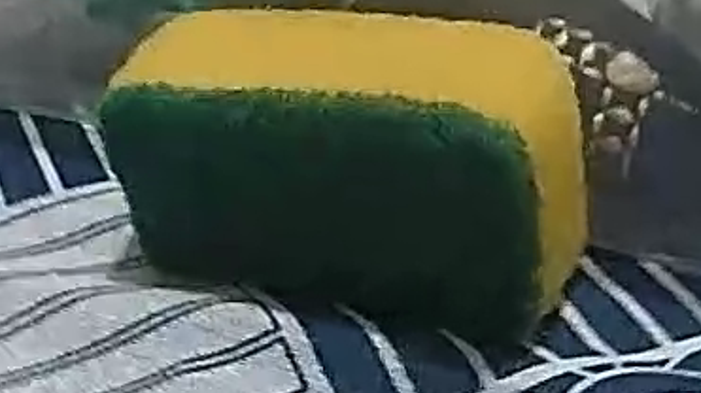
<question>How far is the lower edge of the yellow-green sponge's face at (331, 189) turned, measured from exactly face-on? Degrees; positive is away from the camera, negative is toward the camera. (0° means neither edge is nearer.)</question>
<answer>34</answer>
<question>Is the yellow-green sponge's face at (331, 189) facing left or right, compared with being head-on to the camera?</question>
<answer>left</answer>
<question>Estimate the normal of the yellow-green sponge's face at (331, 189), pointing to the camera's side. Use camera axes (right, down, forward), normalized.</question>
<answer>x=-0.35, y=0.52, z=-0.78</answer>
